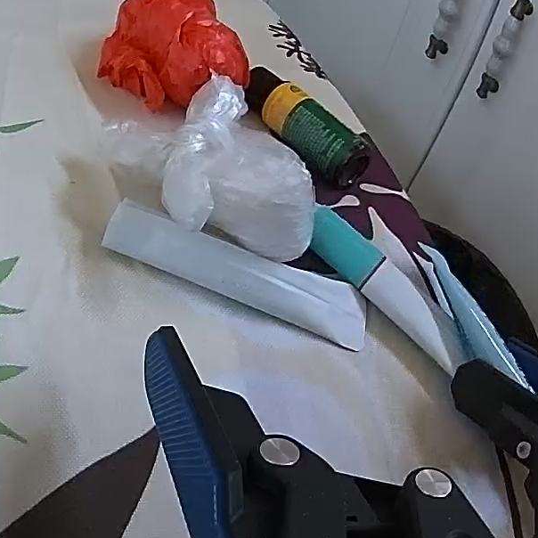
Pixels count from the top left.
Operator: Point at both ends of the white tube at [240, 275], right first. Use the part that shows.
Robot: [369, 329] and [109, 222]
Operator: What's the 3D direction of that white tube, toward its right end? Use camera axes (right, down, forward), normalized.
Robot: (0.91, 0.37, 0.20)
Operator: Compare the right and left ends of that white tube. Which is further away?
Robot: Right
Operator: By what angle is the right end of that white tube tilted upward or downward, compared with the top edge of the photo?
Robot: 22 degrees down
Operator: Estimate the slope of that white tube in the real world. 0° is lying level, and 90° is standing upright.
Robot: 3 degrees
